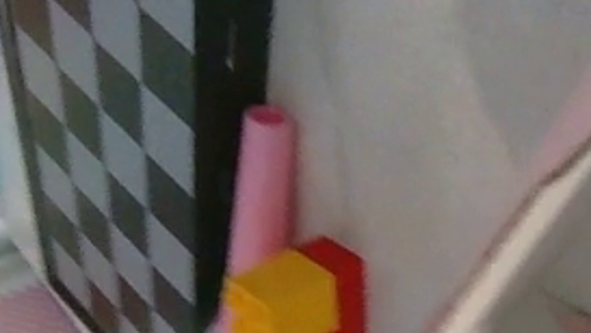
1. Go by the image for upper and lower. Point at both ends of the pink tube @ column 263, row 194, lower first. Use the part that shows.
column 254, row 279 and column 273, row 106
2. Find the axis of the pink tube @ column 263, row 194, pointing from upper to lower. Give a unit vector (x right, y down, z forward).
(-0.14, 0.89, 0.44)
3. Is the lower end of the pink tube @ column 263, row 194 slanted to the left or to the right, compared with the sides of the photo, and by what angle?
To the left by 6°.
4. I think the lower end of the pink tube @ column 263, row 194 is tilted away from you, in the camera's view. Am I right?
Yep.
